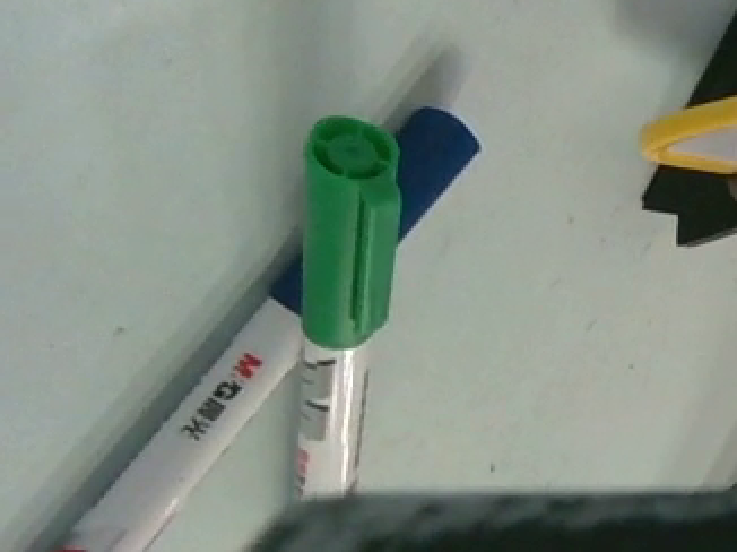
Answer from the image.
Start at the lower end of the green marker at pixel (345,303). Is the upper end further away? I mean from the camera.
nope
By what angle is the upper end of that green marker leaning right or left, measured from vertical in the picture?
7 degrees right
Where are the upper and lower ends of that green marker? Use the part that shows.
(366,120) and (323,495)
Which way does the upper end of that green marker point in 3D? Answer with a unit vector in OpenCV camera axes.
x=0.06, y=-0.66, z=-0.75
